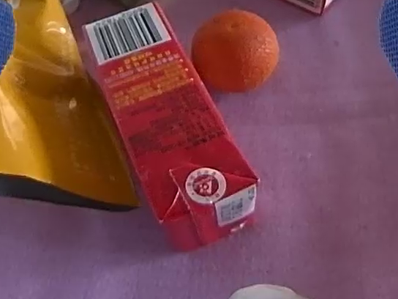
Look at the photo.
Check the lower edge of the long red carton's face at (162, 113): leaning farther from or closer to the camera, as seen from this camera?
closer
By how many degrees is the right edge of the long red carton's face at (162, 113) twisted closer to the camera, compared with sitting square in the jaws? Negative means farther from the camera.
4
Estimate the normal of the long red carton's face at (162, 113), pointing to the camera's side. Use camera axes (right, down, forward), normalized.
[-0.05, -0.39, -0.92]
